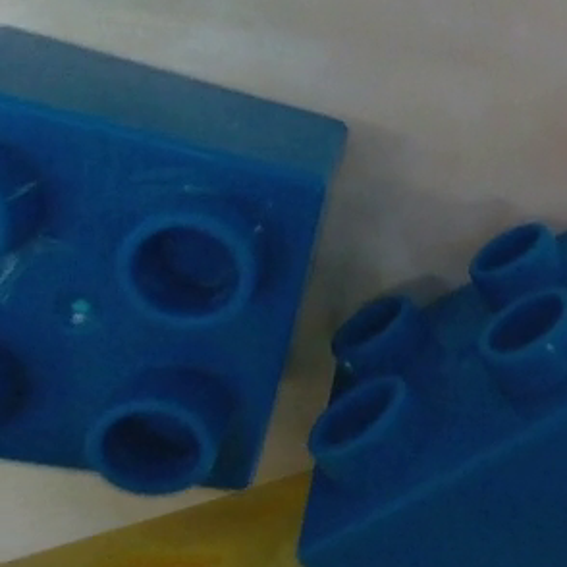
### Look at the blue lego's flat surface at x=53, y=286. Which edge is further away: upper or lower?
Lower.

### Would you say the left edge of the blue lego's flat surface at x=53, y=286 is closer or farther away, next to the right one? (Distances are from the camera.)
Farther away.

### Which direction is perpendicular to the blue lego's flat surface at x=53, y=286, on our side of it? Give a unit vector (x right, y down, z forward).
[-0.18, 0.42, -0.89]

